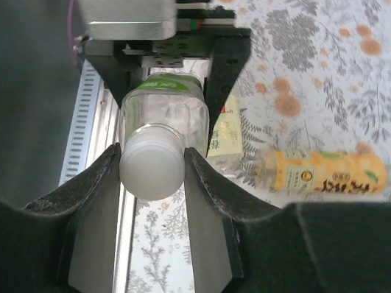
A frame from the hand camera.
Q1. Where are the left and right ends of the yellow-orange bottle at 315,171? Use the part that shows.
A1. 254,167 and 388,177

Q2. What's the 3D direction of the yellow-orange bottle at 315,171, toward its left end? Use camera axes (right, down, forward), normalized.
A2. x=-1.00, y=-0.06, z=-0.05

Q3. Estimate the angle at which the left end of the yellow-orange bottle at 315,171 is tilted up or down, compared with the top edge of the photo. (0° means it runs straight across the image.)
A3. 4° up

